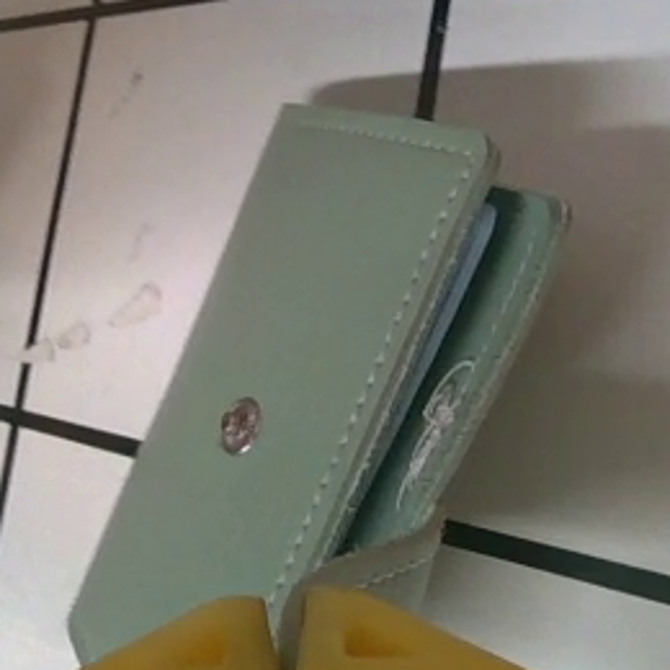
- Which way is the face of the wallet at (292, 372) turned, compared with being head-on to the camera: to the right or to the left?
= To the left.
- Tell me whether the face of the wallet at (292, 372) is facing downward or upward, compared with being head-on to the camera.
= Upward.
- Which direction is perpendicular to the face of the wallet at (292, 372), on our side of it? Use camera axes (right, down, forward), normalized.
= [-0.71, -0.29, -0.64]
